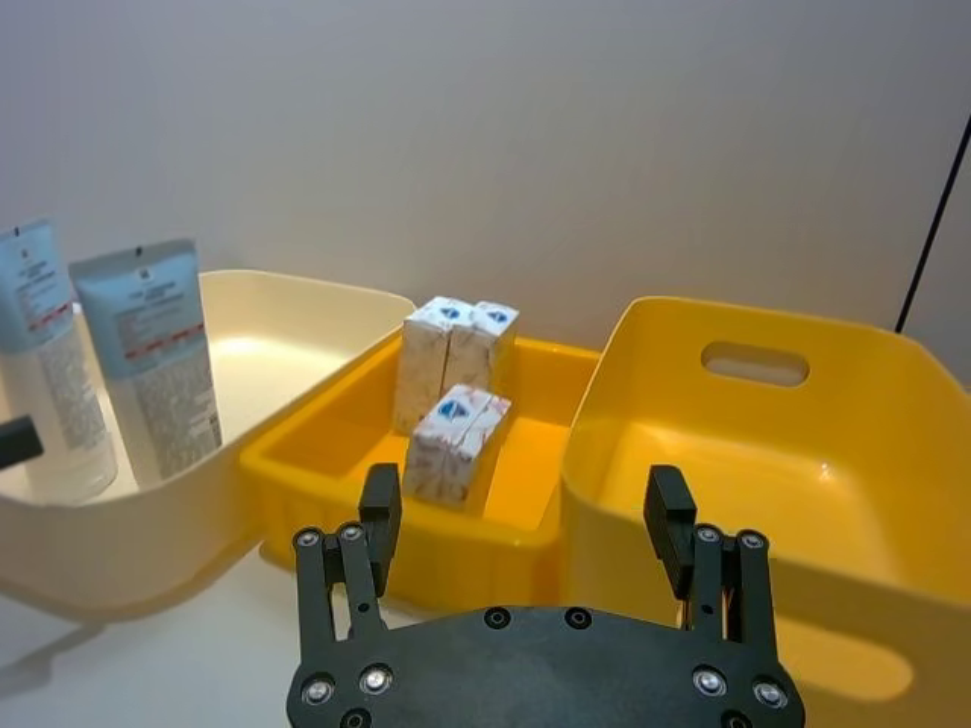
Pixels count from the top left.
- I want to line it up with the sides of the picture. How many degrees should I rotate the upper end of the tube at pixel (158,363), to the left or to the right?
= Turn it right by 12 degrees.
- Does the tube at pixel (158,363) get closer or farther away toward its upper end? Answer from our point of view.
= Closer.
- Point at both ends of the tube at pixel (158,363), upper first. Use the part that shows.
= (132,243) and (183,479)
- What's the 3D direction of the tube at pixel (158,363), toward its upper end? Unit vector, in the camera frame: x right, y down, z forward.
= [-0.06, -0.96, -0.27]
